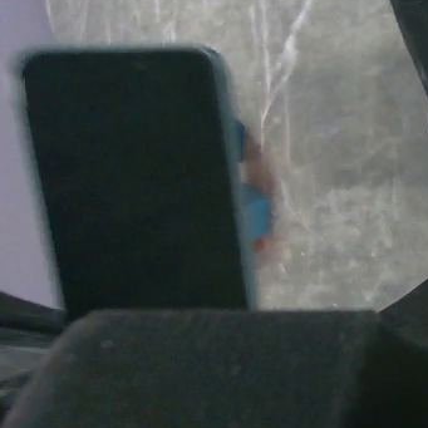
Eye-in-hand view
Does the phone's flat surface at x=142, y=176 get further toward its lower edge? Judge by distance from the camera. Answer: yep
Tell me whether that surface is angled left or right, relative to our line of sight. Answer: left
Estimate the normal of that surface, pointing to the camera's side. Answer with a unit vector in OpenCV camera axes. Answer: (-0.33, 0.35, -0.88)
